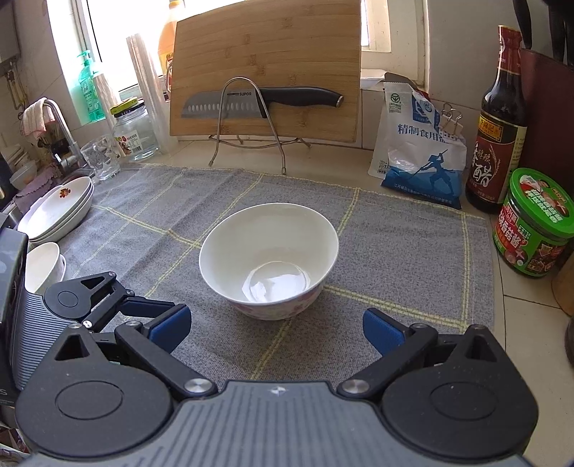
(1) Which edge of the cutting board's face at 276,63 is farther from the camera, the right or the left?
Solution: left
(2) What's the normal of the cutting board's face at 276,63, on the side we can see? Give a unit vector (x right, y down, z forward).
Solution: (-0.42, 0.30, -0.86)
